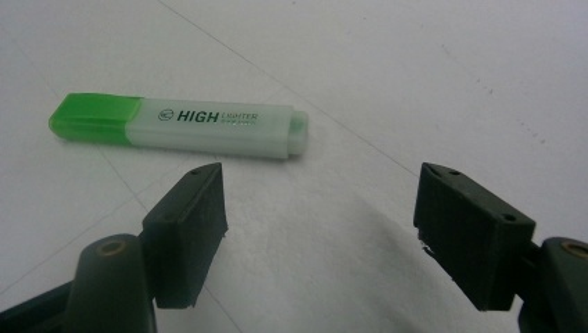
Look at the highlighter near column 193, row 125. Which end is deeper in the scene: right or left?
the left end
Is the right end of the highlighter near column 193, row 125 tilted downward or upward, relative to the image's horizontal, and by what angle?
5 degrees downward
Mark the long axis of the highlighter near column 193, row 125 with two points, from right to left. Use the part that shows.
column 307, row 136 and column 49, row 112
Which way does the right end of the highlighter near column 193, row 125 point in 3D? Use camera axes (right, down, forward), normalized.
x=0.99, y=0.10, z=-0.11
